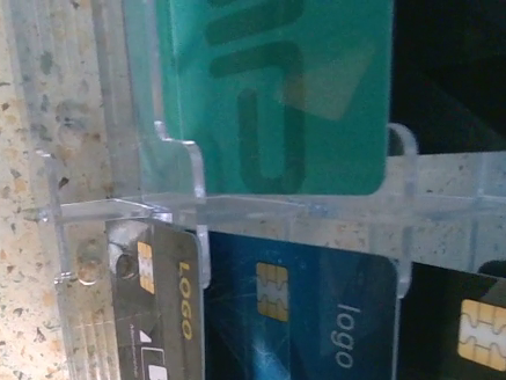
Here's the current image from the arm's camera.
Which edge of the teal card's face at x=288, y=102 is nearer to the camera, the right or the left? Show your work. Normal (right, down, forward): [-0.61, 0.08, -0.79]
Result: Right.
